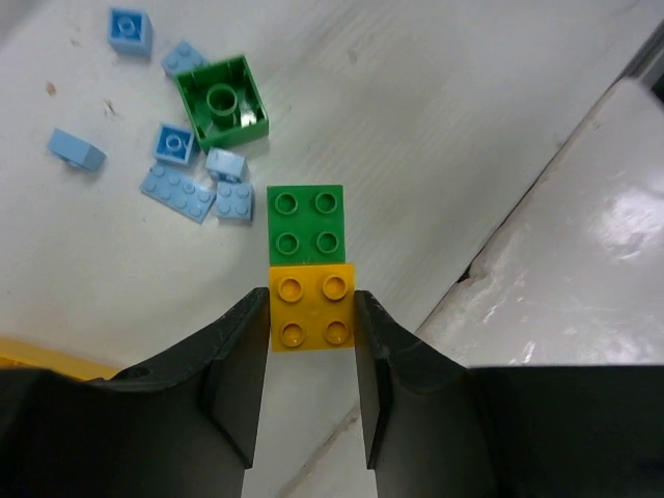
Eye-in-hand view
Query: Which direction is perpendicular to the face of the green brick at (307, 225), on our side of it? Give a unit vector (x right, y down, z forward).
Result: x=0.10, y=-0.08, z=-0.99
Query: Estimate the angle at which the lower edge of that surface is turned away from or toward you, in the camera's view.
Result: toward me by 8 deg
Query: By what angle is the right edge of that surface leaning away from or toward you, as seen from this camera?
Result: away from me by 2 deg
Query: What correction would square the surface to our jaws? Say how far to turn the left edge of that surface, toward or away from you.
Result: turn it away from me by 6 deg
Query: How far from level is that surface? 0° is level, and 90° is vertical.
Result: 2 deg
